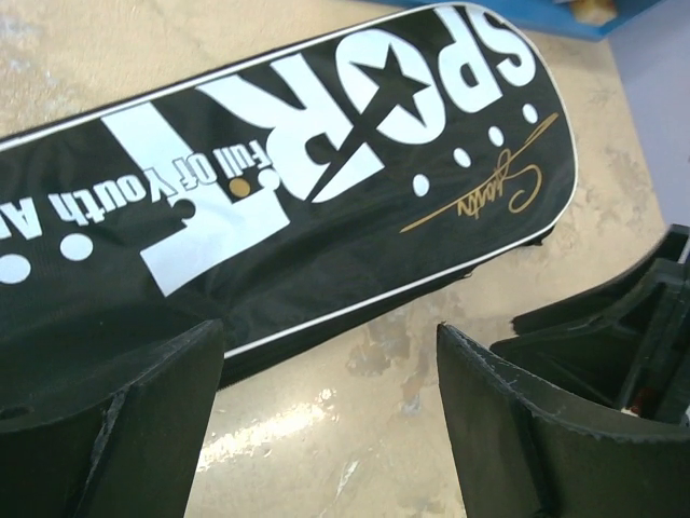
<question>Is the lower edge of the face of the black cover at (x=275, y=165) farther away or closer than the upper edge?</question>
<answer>Closer.</answer>
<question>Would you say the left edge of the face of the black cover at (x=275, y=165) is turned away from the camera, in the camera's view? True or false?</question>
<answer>False.</answer>
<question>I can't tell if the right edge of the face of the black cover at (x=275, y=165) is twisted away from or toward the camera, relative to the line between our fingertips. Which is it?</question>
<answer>Away.</answer>
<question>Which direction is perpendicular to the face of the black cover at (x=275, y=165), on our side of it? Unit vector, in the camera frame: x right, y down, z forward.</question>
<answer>[0.49, -0.25, -0.84]</answer>
